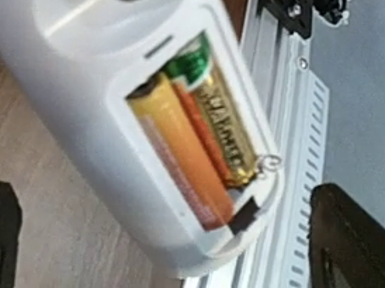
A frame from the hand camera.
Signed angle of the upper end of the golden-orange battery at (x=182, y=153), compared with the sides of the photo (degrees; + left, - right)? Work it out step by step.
Ends: upper (x=143, y=81); lower (x=222, y=225)
Result: 29
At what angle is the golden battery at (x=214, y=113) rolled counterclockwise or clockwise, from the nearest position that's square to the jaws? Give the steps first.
Ends: upper (x=183, y=41); lower (x=246, y=186)
Axis, lower to upper (right, down, forward): [-0.34, -0.70, -0.63]
Fingers: [-0.05, -0.72, 0.69]
Result: 22 degrees counterclockwise
